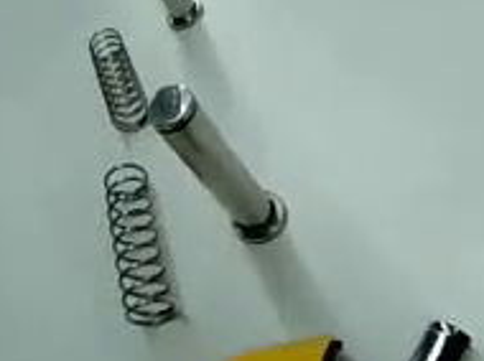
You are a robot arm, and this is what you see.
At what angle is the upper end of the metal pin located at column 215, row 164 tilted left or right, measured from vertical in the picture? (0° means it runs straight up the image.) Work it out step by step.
Ends: upper column 157, row 91; lower column 277, row 235
Result: Left by 40°.
